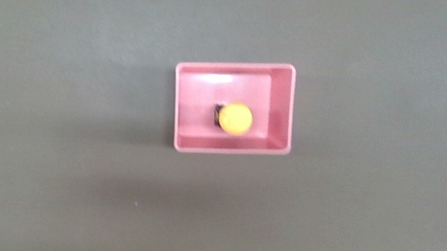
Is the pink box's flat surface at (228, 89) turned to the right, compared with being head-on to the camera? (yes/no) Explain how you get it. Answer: Normal (right, down, forward): x=0.18, y=0.11, z=-0.98
Result: yes
